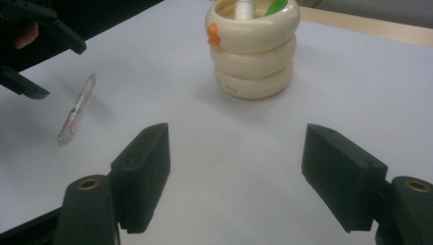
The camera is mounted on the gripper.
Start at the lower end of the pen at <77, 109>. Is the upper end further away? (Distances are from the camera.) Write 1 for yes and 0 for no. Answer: 1
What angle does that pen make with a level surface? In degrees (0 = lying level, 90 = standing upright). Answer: 0 degrees
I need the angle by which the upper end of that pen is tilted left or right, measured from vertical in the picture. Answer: 26 degrees right
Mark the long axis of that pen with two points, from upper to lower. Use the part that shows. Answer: <94, 74> and <60, 145>
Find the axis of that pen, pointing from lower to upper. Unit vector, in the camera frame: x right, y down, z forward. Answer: x=-0.08, y=-0.74, z=0.66
